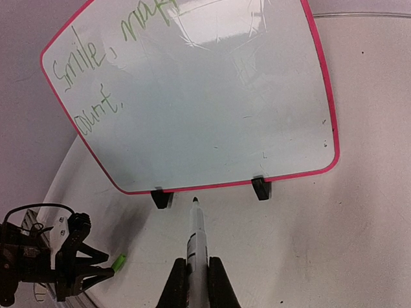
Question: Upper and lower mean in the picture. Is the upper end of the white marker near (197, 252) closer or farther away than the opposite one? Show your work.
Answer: Ends: upper (197, 197); lower (197, 307)
Axis, lower to upper (right, down, forward): (-0.03, -0.32, 0.95)
Result: Farther away.

